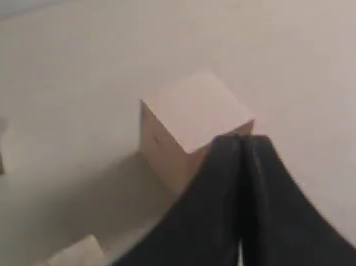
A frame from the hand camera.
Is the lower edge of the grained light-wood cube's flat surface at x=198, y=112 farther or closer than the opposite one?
closer
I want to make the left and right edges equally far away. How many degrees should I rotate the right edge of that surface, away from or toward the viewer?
turn it toward the viewer by 6 degrees
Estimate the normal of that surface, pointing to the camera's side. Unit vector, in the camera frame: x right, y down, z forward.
x=0.04, y=-0.66, z=-0.75
